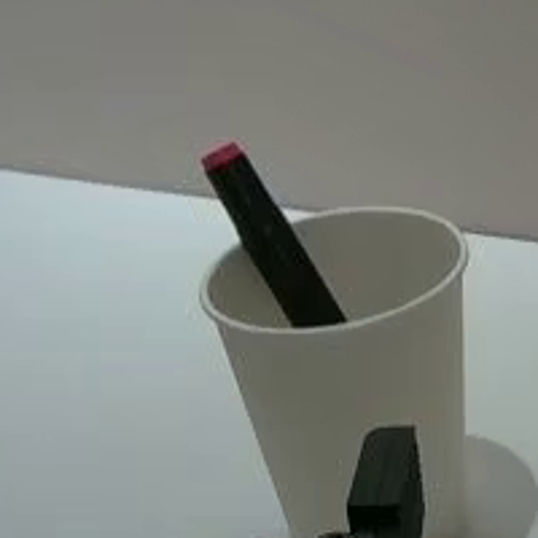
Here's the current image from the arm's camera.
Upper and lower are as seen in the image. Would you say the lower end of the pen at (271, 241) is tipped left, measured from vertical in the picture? no
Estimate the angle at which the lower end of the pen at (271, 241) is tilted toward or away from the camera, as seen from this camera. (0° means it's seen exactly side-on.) away by 2°
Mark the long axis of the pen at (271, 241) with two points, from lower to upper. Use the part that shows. (325, 332) and (216, 149)
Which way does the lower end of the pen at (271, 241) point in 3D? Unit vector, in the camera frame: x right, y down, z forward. [0.51, 0.86, 0.05]
